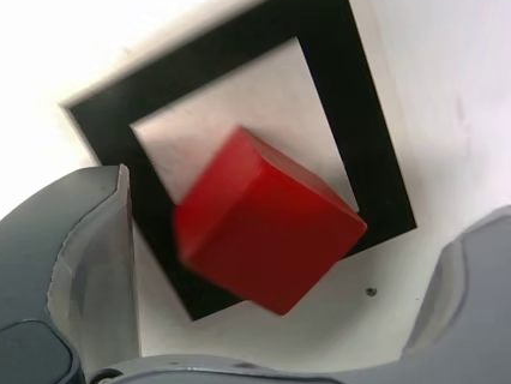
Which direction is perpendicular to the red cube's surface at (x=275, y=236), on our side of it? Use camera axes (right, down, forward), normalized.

(0.20, 0.43, -0.88)

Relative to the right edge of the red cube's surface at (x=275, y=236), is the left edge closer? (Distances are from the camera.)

Yes

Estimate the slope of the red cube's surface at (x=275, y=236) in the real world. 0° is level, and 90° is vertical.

2°

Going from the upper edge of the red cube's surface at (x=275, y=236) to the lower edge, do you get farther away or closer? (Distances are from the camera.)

Farther away

